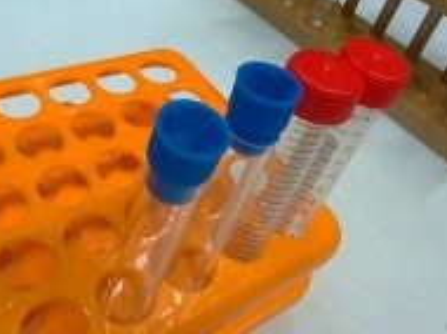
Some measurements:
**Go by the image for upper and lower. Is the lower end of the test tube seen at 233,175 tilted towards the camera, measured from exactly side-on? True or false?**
false

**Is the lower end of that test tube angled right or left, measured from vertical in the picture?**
left

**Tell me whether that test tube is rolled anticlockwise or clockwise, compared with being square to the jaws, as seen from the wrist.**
clockwise

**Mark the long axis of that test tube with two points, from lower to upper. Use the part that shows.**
184,291 and 278,66

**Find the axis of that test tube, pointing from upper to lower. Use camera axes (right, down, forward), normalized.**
(-0.29, 0.70, 0.66)

